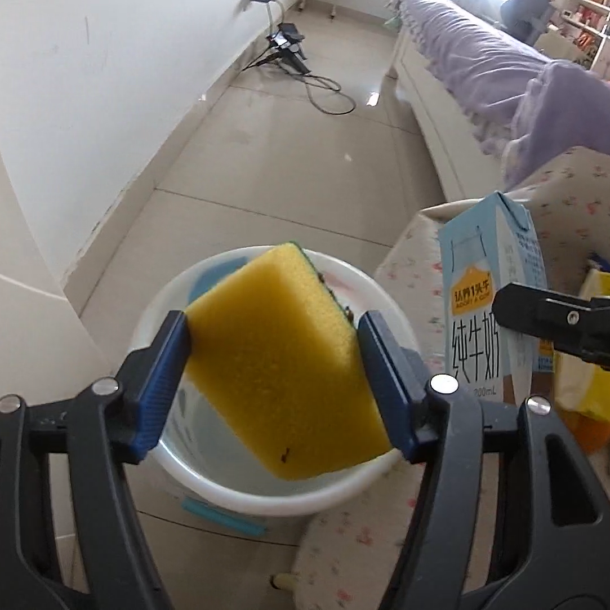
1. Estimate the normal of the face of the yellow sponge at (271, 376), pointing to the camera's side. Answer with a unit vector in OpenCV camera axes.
(-0.10, 0.20, -0.97)
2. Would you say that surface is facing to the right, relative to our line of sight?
No
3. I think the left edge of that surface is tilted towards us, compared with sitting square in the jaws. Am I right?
No
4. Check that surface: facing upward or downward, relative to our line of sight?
Down
